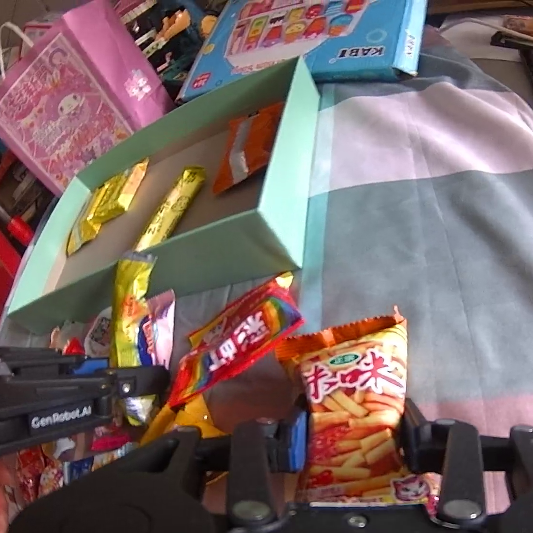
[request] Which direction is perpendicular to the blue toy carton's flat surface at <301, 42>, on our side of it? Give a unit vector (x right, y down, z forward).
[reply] (-0.54, -0.15, -0.83)
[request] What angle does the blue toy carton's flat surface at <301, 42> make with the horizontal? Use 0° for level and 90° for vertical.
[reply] 24°
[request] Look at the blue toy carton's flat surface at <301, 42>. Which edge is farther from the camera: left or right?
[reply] left
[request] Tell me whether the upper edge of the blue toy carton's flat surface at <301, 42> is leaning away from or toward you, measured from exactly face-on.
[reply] away
